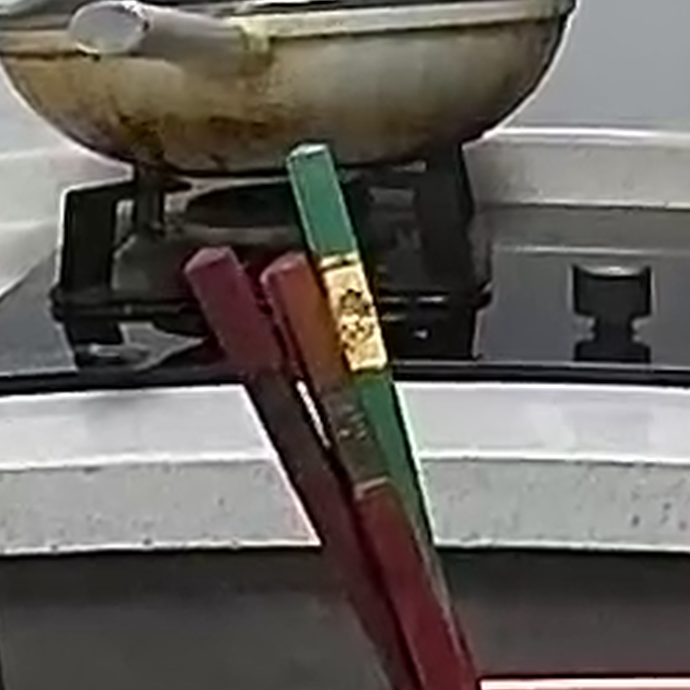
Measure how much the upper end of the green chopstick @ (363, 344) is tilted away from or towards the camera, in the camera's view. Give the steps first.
Ends: upper (302, 143); lower (420, 546)
Axis, lower to upper (right, down, forward): (-0.27, -0.96, 0.06)
Result: 4 degrees away
